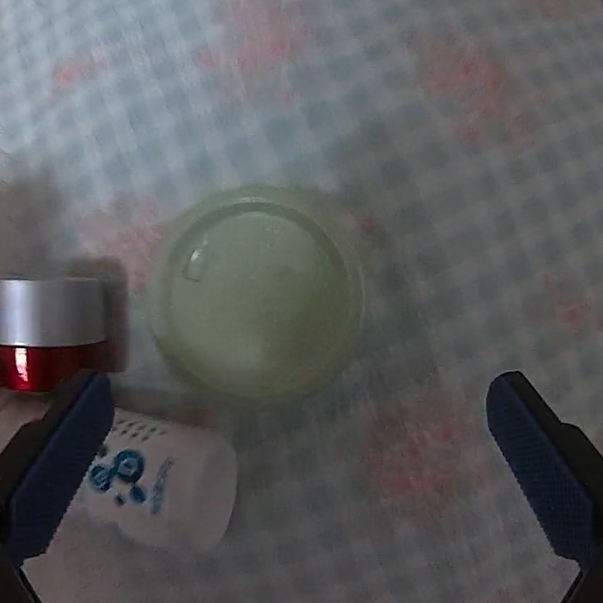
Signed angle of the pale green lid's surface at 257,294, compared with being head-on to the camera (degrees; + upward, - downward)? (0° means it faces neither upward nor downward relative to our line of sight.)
4
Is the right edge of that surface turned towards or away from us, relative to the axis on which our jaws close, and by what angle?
4° towards us
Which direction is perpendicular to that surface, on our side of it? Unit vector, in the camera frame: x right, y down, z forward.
[-0.05, -0.06, -1.00]
